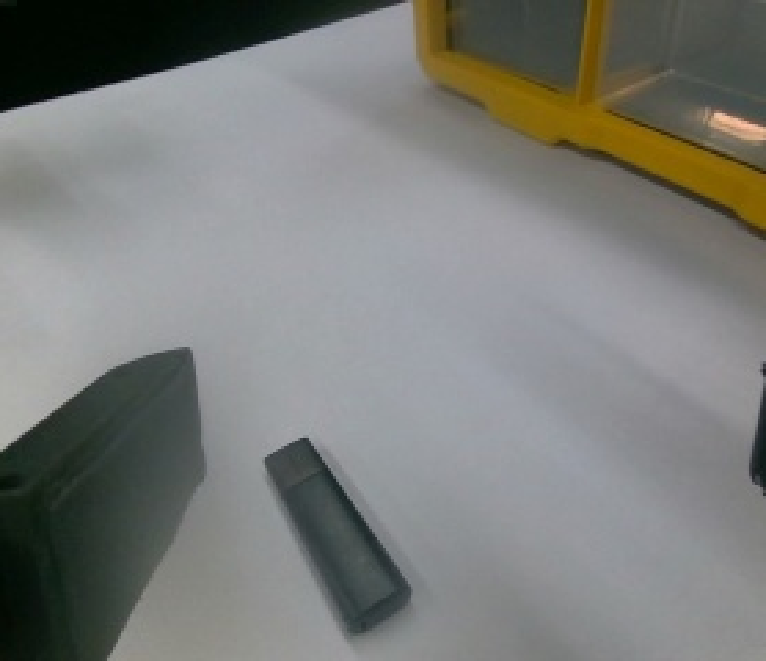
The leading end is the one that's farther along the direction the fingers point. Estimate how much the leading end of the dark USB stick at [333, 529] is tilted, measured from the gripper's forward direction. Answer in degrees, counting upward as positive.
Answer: 23
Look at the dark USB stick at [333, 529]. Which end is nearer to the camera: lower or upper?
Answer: Lower
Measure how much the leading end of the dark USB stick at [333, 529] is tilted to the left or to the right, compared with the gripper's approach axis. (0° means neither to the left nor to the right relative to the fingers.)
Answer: Left by 34 degrees
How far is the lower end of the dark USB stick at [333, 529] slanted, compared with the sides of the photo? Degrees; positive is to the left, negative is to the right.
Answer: -29
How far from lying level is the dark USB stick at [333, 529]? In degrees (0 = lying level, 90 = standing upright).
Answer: 0 degrees
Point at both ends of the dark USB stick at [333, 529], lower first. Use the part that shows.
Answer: [383, 619] and [286, 445]
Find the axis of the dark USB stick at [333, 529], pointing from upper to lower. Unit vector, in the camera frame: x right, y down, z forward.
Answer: (0.48, 0.56, -0.67)
